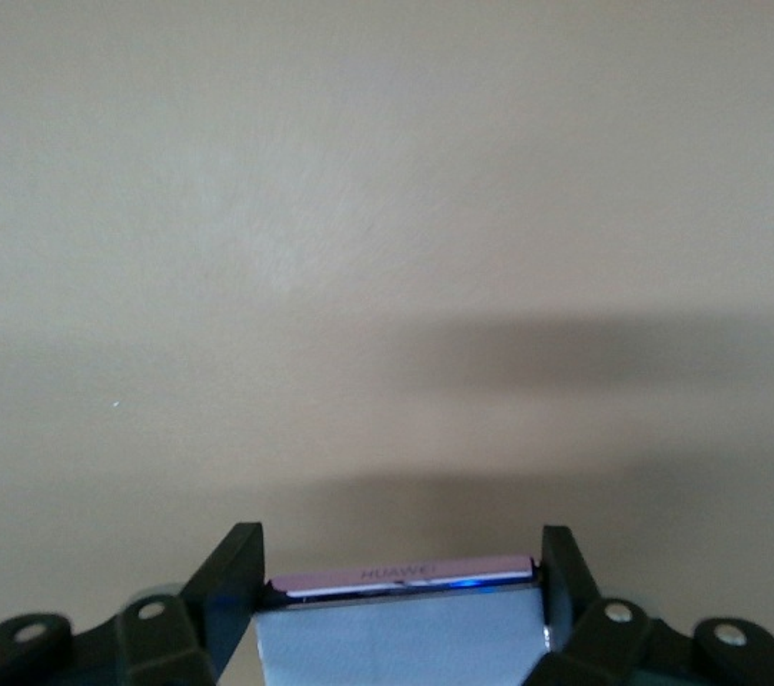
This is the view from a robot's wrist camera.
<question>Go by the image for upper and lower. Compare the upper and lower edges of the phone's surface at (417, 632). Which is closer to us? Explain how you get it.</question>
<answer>Normal (right, down, forward): [-0.04, 0.11, -0.99]
Result: upper</answer>
